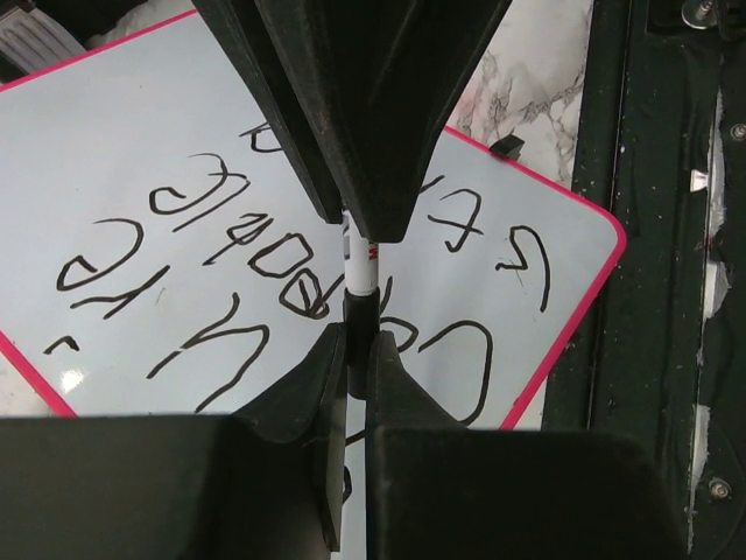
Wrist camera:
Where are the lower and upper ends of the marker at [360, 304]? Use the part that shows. [360, 399] and [360, 210]
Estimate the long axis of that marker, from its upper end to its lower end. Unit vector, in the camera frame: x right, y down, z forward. (-0.01, 0.88, 0.47)
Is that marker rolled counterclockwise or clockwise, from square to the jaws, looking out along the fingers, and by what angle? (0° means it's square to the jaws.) 1° clockwise
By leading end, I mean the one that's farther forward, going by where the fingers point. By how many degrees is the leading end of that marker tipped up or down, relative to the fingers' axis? 69° up
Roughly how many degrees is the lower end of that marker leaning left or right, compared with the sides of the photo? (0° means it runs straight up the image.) 0°
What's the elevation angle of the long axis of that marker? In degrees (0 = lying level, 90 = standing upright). 38°
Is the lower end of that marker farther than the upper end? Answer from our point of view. yes
